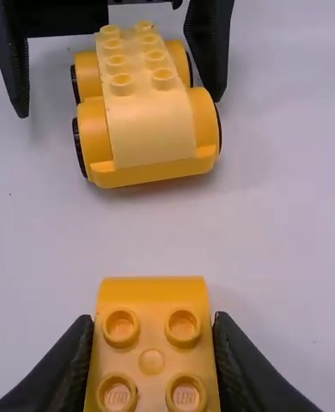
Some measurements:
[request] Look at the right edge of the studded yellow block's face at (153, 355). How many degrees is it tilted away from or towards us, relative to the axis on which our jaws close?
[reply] Towards by 2 degrees
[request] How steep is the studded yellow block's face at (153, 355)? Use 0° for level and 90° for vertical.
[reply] 0 degrees
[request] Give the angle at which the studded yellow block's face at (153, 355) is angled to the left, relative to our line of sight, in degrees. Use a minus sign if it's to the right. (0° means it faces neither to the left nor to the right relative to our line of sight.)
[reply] 3
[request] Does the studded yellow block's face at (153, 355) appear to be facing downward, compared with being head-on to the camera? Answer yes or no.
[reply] No
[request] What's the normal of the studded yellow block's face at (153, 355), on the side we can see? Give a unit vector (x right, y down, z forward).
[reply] [-0.01, -0.65, -0.76]
